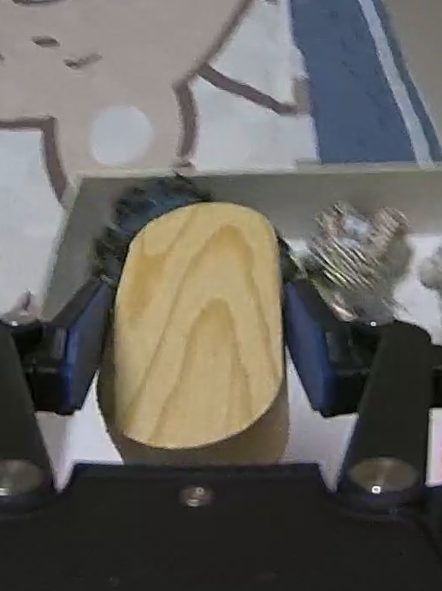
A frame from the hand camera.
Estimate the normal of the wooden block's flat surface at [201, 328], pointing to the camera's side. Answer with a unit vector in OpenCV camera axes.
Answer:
(-0.10, -0.64, -0.76)
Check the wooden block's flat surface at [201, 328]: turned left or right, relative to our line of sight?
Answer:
left
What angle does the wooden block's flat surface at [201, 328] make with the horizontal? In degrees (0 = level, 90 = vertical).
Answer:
6°
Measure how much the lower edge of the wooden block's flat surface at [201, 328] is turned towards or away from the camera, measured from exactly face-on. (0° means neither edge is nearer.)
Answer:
towards by 37°
